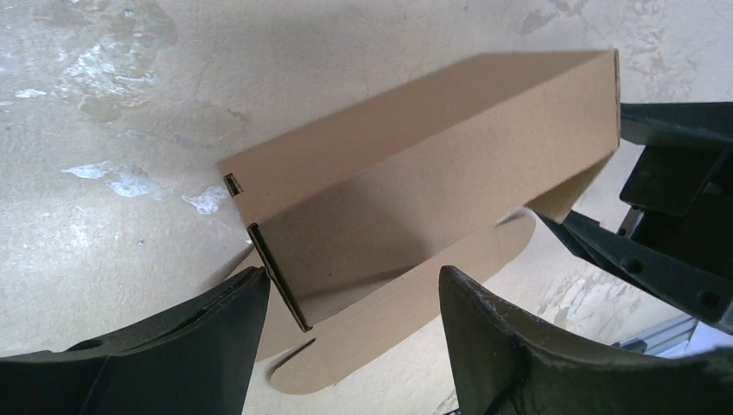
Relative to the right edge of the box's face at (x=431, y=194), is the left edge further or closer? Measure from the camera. closer
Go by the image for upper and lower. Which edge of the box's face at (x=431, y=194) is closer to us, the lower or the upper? upper
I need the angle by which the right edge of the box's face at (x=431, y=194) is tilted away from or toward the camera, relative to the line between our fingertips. 25 deg away
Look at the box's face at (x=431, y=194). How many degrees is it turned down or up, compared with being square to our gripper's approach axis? 32 deg up
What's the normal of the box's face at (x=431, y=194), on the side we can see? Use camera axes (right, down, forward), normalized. [0.41, 0.24, -0.88]
